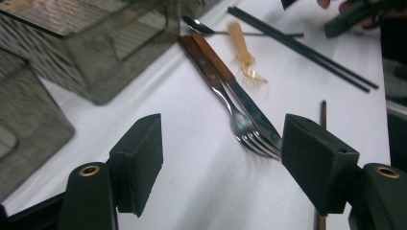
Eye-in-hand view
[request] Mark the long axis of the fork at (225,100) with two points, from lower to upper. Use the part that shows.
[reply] (269,165) and (181,35)
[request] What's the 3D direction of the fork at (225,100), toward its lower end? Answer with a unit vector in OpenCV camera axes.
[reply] (0.44, 0.76, -0.48)
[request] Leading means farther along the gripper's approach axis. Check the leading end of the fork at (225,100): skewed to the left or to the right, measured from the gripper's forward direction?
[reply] Left
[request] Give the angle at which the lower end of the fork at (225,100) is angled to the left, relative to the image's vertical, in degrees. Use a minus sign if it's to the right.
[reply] -34
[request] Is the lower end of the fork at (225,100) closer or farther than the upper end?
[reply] Closer
